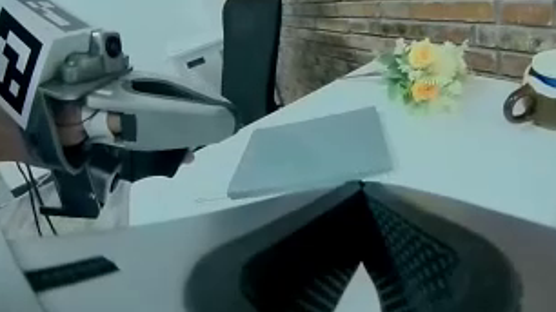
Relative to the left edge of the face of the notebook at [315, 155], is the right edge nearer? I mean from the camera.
yes

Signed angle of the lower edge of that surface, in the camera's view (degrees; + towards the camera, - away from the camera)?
53

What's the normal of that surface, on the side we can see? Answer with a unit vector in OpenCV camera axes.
x=-0.34, y=-0.77, z=-0.54

